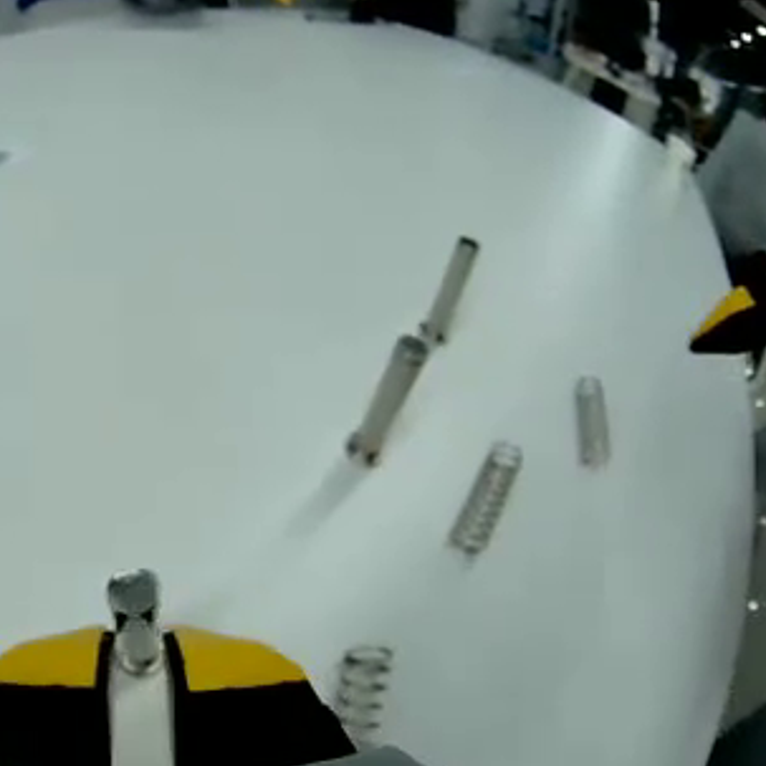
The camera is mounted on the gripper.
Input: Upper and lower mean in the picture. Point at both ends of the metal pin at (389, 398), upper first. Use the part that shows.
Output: (418, 337) and (358, 458)
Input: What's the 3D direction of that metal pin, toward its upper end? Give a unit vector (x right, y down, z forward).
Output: [0.33, -0.68, -0.66]
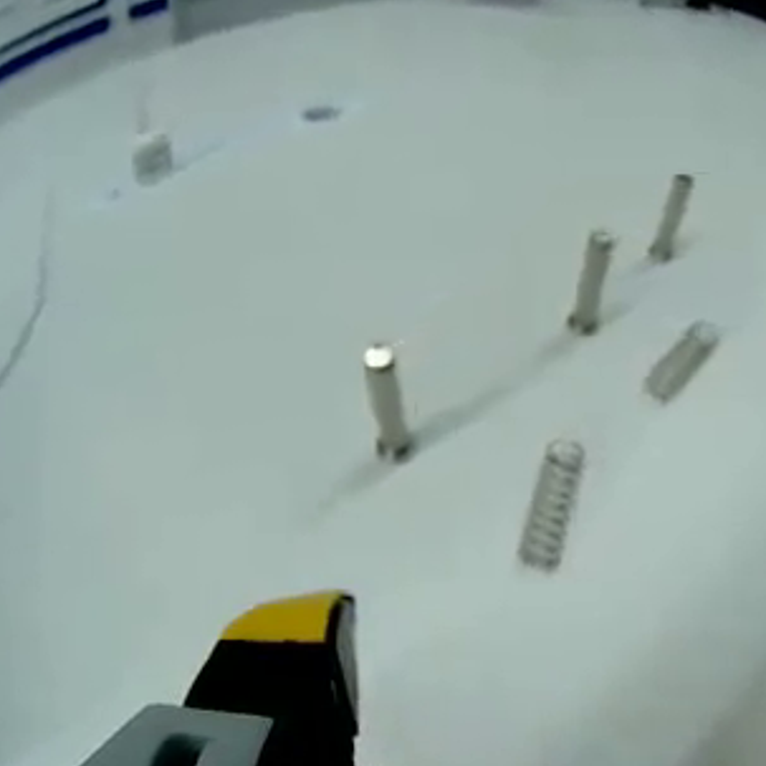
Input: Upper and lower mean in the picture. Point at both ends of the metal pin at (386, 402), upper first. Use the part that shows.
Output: (376, 345) and (398, 459)
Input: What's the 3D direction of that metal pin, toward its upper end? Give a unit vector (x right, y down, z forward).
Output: [-0.11, -0.63, -0.77]
